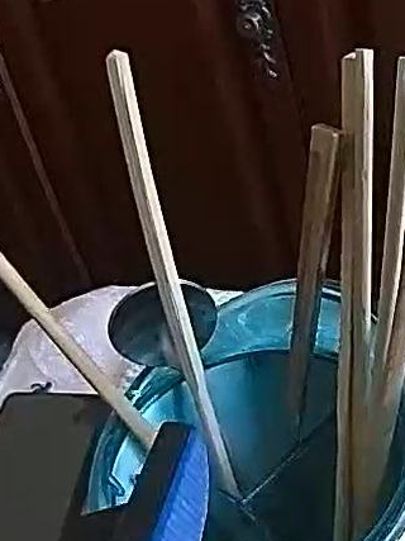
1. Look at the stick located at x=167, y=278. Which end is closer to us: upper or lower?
the upper end
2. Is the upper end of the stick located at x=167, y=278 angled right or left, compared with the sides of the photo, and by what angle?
15 deg left
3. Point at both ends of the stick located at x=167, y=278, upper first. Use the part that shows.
x=112, y=51 and x=231, y=502
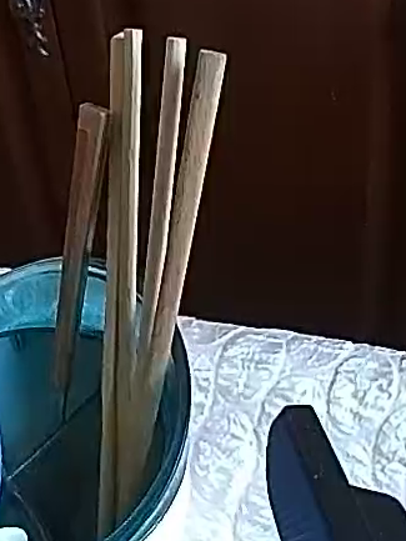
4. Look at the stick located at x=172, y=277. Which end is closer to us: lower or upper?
the upper end
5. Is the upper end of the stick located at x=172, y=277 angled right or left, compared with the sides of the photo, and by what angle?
11 deg right
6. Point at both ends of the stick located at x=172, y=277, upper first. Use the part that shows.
x=215, y=52 and x=126, y=501
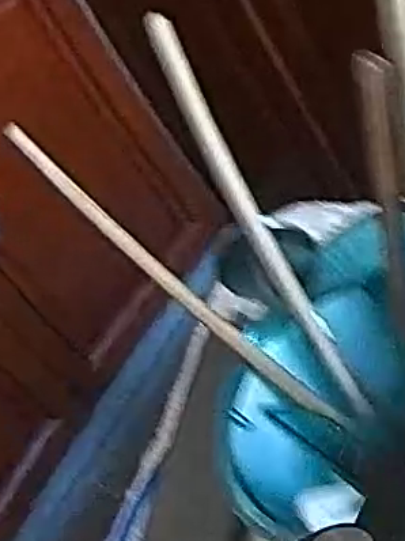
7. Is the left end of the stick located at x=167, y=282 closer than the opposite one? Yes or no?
yes
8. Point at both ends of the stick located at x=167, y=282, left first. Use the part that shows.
x=7, y=125 and x=341, y=426
